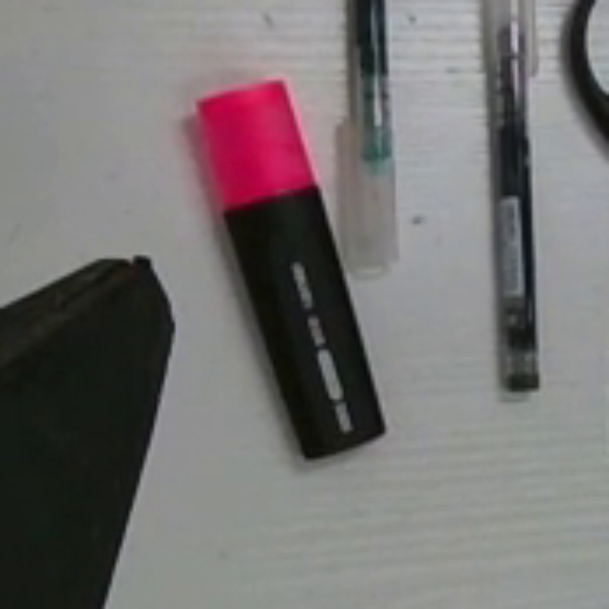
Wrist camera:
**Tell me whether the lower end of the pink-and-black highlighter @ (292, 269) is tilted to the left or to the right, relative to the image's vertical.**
To the right.

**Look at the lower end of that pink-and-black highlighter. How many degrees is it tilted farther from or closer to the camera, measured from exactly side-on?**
2° closer to the camera.

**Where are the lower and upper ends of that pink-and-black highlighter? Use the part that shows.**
(347, 449) and (237, 89)

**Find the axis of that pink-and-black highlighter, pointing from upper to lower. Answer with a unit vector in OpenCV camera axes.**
(0.30, 0.95, -0.01)

